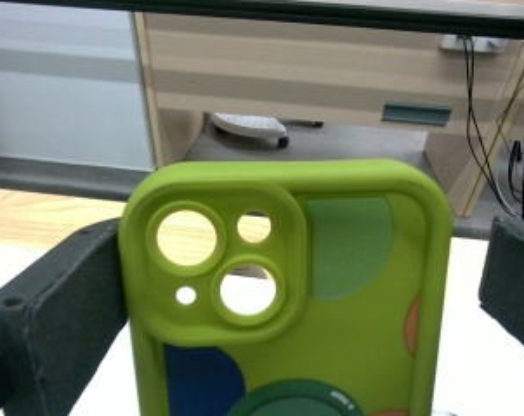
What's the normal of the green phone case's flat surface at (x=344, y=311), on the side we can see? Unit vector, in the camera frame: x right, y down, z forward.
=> x=0.00, y=0.23, z=-0.97
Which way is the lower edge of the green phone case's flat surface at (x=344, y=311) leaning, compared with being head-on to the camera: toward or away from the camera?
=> away from the camera
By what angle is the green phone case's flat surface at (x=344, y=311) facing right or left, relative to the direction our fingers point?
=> right by 2 degrees
